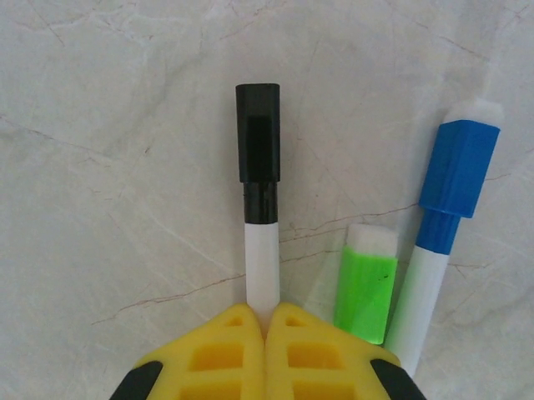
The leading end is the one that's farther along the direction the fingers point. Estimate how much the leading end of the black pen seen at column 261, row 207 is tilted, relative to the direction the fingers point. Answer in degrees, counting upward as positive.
73
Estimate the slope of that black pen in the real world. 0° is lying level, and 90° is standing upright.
4 degrees.
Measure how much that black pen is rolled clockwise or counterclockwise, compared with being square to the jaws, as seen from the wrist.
0 degrees.
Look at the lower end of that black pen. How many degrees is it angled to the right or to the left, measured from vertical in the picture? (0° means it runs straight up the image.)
Right by 1 degree.
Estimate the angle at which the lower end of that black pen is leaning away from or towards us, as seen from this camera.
Away by 11 degrees.
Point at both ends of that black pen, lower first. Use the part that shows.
column 263, row 332 and column 260, row 84
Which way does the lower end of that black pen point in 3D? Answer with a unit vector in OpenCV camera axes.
x=0.01, y=0.99, z=0.15
